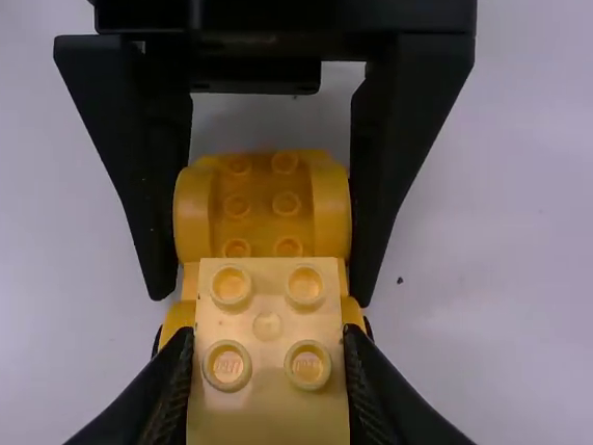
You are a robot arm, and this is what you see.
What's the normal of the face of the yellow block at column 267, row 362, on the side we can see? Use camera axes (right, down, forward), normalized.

[0.04, -0.43, -0.90]

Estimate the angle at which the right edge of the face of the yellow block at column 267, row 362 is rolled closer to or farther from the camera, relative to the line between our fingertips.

0 degrees

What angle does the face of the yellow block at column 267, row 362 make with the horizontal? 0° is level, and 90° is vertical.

2 degrees

